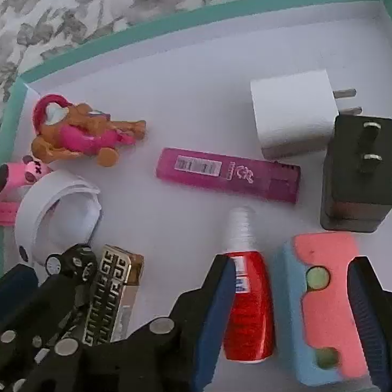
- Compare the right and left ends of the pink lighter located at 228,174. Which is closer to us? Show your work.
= Ends: right 298,187; left 157,161
Axis, left to right (right, down, forward): [0.91, 0.18, -0.38]
Result: right
